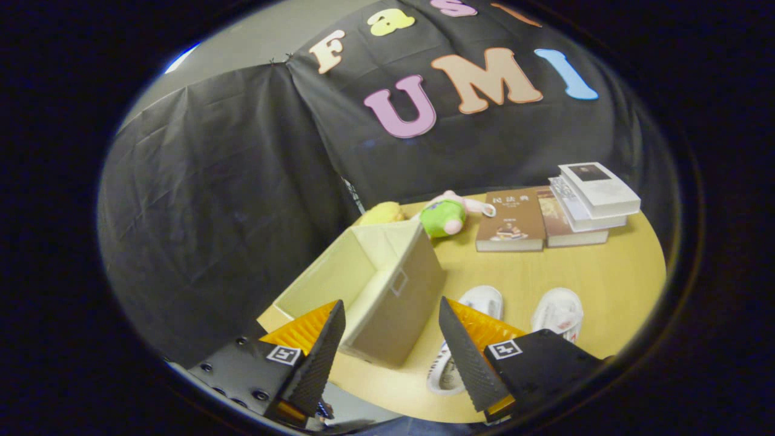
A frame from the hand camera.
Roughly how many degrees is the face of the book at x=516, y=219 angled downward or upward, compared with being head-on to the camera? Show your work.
Normal (right, down, forward): [-0.39, -0.84, -0.38]
Result: Upward by 57°.
